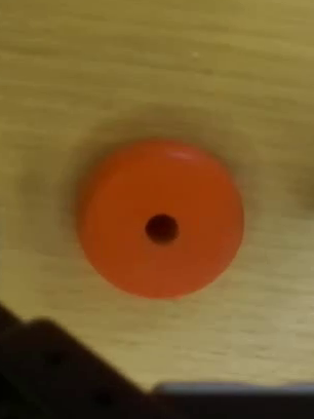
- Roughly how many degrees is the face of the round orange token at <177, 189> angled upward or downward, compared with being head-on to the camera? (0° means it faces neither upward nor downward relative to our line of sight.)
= Downward by 20 degrees.
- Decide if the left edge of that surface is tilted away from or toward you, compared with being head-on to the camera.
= Toward me.
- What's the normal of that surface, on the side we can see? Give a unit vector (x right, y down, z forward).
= (0.13, 0.36, -0.92)
